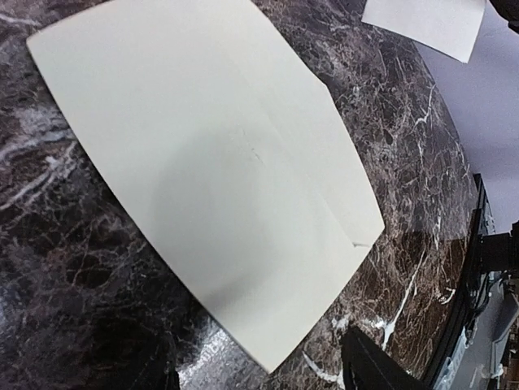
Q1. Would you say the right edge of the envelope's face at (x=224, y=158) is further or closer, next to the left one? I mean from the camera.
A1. Further

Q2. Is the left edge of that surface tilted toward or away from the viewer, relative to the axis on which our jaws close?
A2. Toward

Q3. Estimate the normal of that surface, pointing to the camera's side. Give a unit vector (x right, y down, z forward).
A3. (0.54, -0.18, -0.82)

